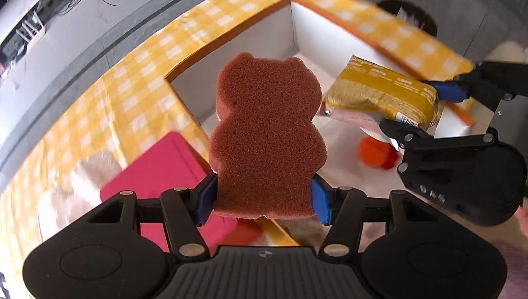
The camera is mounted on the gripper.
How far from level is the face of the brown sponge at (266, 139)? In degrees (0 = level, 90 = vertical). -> 16°
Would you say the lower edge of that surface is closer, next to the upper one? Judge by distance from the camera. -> yes
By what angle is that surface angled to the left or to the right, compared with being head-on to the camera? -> 7° right
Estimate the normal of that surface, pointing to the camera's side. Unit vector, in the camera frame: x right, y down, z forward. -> x=0.10, y=-0.25, z=-0.96
